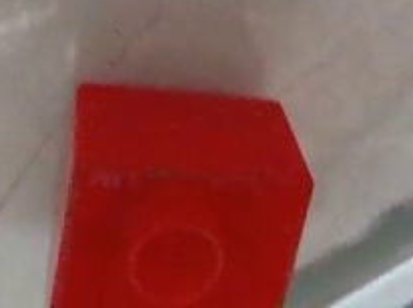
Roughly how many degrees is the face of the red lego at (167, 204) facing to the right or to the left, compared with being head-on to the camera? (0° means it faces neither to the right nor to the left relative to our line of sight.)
To the right by 9 deg

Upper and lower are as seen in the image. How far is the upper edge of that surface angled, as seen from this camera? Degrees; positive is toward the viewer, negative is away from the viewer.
35

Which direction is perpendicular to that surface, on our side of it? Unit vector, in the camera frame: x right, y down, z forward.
x=0.16, y=0.53, z=-0.83

